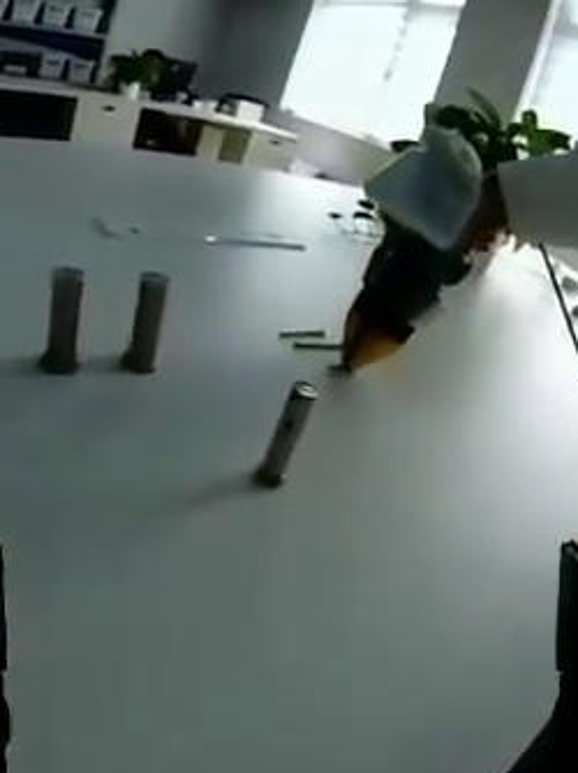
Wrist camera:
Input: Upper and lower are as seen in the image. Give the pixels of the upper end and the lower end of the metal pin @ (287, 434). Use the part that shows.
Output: (308, 382) and (265, 486)
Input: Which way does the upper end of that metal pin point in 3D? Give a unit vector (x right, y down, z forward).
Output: [0.31, -0.80, -0.52]
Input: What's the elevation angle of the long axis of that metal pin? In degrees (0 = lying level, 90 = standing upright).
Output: 89°
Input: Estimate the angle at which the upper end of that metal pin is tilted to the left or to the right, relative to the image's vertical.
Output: to the right by 23°
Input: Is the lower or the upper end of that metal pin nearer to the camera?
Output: the upper end
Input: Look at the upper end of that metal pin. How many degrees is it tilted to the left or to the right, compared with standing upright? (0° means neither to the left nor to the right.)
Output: 0°
